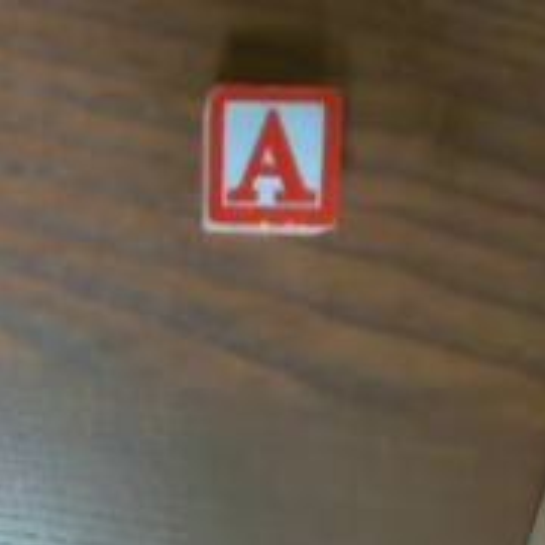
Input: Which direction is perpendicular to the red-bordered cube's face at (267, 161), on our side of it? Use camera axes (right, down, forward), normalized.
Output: (0.10, 0.01, -1.00)
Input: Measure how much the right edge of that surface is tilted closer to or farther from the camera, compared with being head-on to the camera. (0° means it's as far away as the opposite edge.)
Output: 5° farther
